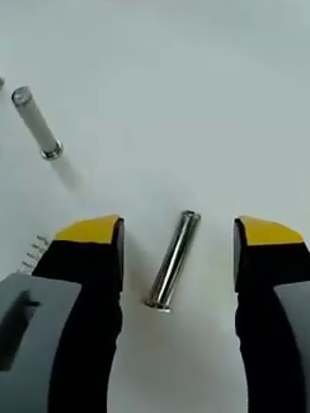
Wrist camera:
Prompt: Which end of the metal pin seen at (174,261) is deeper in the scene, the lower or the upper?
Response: The upper end.

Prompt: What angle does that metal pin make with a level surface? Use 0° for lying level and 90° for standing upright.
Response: 4 degrees.

